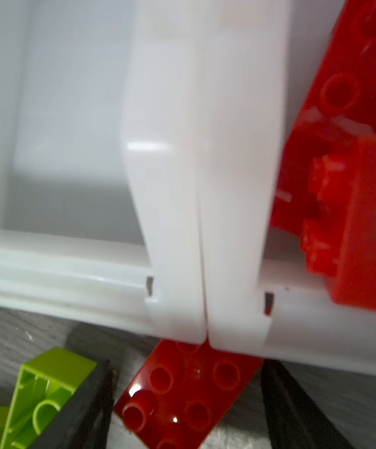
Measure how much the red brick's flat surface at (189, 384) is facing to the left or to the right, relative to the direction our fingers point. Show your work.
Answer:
Normal (right, down, forward): x=-0.17, y=-0.04, z=-0.99
Fingers: x=0.00, y=-0.44, z=0.90
Result: 11° left.
